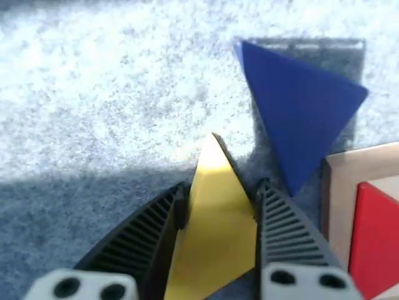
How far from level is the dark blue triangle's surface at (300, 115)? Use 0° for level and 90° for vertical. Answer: 4 deg
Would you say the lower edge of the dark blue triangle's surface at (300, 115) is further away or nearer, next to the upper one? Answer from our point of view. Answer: further away
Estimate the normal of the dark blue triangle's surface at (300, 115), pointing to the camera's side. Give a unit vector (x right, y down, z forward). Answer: (0.00, 0.47, -0.88)
